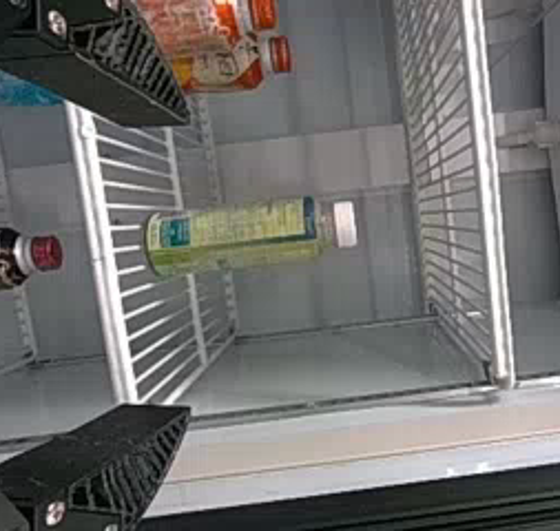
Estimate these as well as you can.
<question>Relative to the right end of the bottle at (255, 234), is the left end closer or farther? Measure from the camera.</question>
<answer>farther</answer>
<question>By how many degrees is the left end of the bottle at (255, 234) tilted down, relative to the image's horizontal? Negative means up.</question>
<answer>9</answer>
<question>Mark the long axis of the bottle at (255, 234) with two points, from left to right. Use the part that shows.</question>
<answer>(146, 251) and (354, 219)</answer>
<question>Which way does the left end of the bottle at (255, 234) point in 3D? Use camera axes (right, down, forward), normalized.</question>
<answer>[-0.98, 0.15, 0.11]</answer>
